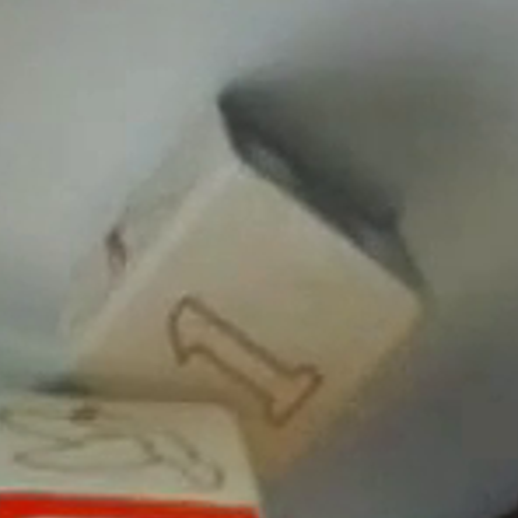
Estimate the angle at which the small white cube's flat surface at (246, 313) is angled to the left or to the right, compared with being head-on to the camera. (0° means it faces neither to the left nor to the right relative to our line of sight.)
to the right by 5 degrees
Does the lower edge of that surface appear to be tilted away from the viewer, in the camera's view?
yep
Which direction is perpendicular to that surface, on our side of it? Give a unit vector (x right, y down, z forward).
[0.08, 0.26, -0.96]
